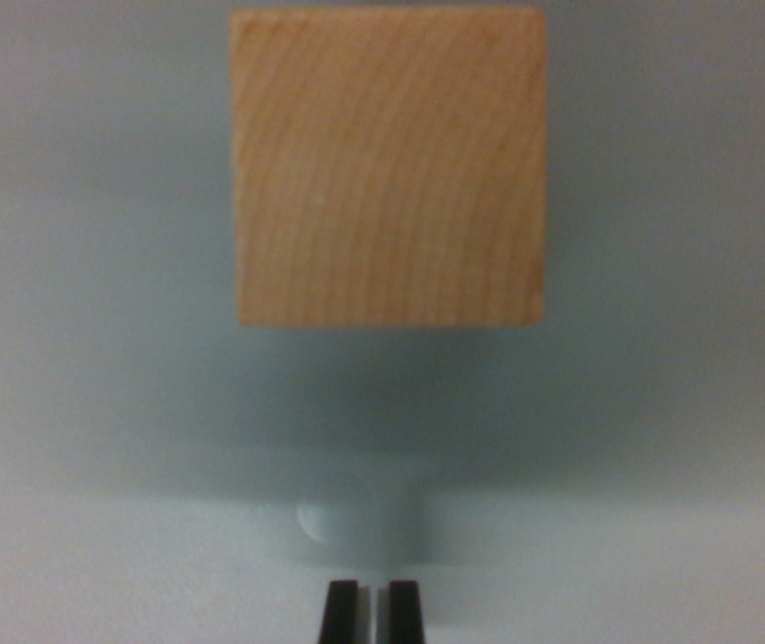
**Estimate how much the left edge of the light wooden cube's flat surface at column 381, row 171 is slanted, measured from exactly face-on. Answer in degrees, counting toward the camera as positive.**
1

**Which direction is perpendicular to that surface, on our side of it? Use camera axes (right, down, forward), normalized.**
x=0.01, y=0.07, z=-1.00

